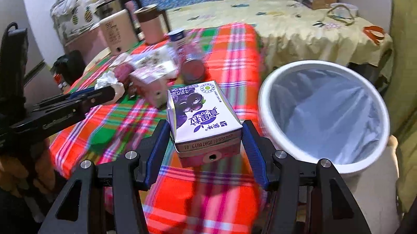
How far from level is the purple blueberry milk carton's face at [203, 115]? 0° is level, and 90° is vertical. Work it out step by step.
Normal (right, down, forward): x=-0.10, y=-0.67, z=-0.73
Up: x=-0.16, y=-0.66, z=-0.74
Result: 4°
